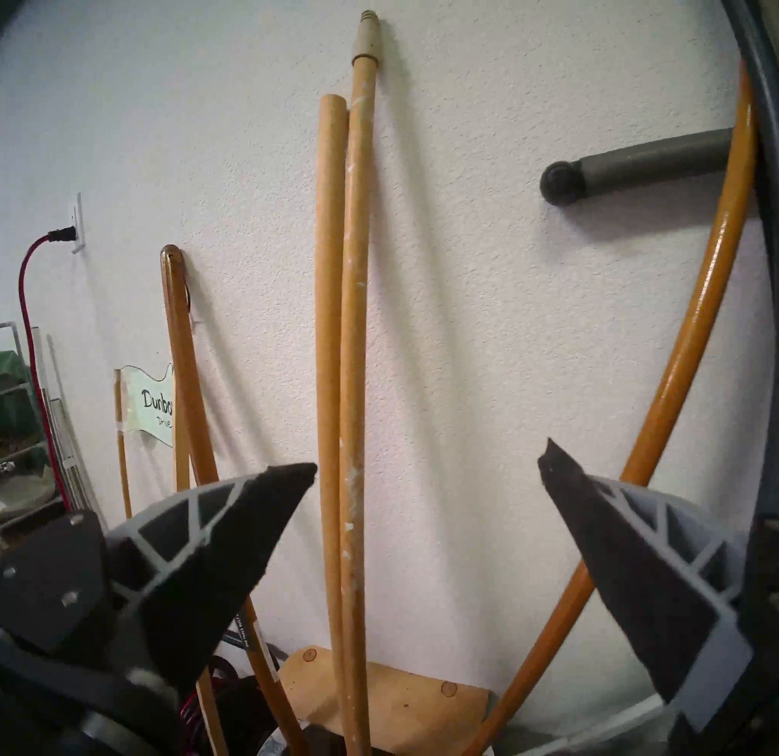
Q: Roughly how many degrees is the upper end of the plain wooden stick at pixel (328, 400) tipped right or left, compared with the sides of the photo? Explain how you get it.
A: Ends: upper (334, 94); lower (343, 716)
Result: Left by 1°.
